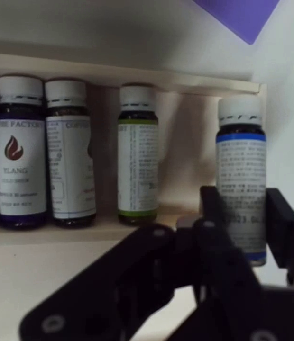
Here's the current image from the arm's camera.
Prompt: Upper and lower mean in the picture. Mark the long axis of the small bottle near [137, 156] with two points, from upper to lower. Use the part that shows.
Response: [139, 86] and [136, 225]

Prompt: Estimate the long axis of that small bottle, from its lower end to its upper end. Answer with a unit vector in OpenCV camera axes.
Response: [0.02, -1.00, -0.06]

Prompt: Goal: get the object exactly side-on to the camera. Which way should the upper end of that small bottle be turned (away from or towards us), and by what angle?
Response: Turn it away from us by 1 degree

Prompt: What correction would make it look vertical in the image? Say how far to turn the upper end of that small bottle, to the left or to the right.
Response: Turn it left by 1 degree

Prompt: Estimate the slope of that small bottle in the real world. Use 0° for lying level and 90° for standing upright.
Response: 1 degree

